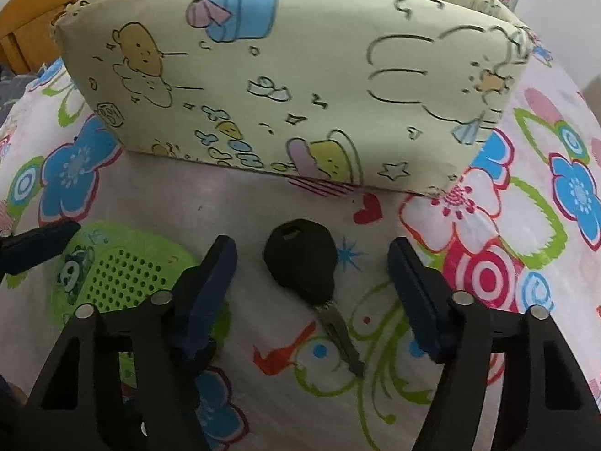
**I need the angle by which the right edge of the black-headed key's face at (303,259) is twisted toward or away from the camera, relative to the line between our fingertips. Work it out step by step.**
Normal (right, down, forward): x=-0.04, y=-0.36, z=-0.93
Line between the fingertips: x=1.00, y=0.01, z=-0.04
Result: 0 deg

